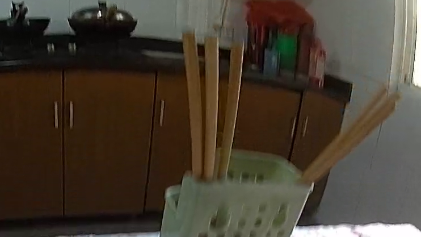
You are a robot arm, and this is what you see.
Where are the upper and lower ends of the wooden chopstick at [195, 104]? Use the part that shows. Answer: [188, 32] and [197, 178]
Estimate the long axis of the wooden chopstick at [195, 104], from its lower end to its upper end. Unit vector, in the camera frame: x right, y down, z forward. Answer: x=0.02, y=-0.79, z=-0.61
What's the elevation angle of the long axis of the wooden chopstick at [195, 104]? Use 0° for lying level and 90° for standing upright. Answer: 63 deg
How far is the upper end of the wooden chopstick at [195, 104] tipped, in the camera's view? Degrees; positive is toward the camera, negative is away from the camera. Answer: 38
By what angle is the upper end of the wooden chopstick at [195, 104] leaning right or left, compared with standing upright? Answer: left by 10 deg
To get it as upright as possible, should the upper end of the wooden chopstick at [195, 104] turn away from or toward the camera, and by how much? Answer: turn it away from the camera by 26 deg
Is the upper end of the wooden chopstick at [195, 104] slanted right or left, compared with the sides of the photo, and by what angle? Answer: left by 3 deg
